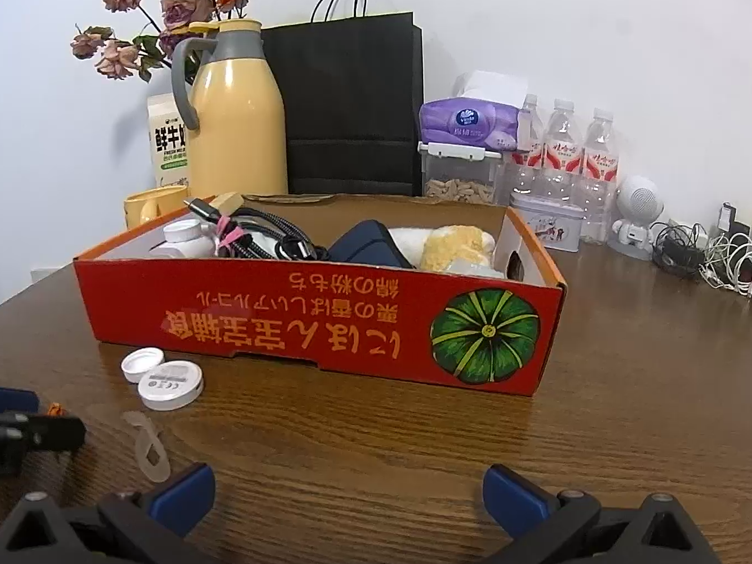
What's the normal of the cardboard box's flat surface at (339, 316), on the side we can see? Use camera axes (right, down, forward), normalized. x=-0.17, y=0.40, z=-0.90
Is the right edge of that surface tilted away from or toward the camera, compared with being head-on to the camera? toward
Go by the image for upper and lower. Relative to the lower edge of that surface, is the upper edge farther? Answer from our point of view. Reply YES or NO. NO
